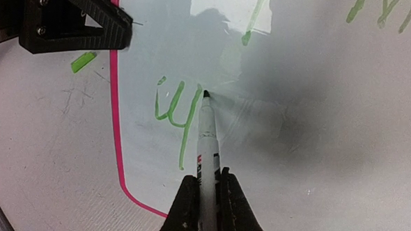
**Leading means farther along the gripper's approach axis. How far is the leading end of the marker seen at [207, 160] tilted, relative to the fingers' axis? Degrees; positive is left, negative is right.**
1

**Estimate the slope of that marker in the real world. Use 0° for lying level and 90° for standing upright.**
28 degrees

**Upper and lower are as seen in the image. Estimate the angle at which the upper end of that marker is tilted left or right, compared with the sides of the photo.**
Left by 2 degrees

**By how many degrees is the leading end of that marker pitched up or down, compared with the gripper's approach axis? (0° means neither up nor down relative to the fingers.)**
Up by 3 degrees

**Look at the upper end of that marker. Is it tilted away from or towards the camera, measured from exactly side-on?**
Away from the camera

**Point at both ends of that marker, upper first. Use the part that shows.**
[205, 90] and [210, 230]

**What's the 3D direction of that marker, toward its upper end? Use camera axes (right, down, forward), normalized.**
[-0.02, -0.66, 0.75]

